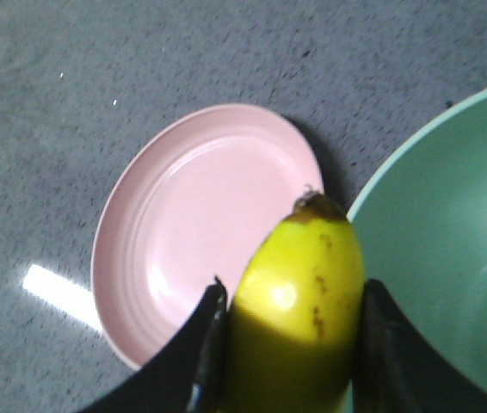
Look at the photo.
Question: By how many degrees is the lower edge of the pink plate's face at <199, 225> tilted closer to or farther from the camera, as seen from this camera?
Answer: 21° closer to the camera.

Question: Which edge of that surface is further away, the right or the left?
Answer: The left edge.

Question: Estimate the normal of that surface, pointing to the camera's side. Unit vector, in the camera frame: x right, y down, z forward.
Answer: (-0.50, -0.32, -0.81)

